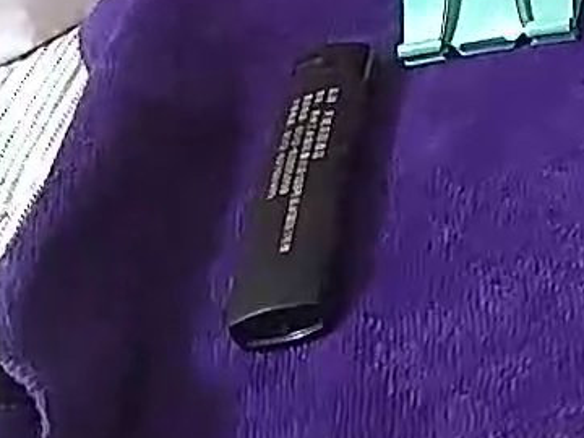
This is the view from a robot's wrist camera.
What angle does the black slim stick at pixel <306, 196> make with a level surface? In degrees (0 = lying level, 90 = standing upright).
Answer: 0 degrees
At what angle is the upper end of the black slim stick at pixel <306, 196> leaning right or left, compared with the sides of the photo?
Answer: right by 12 degrees
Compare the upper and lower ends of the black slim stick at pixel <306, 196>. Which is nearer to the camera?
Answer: lower
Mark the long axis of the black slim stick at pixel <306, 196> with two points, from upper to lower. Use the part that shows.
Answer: <346, 40> and <276, 355>
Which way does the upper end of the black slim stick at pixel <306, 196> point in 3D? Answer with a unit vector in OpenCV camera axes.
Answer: (0.14, -0.70, 0.70)
